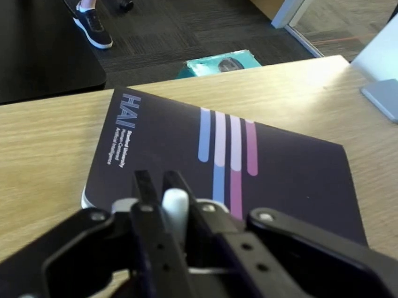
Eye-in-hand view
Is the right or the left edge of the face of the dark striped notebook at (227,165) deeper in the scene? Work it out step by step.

Normal (right, down, forward): (0.37, -0.59, -0.72)
Result: The right edge

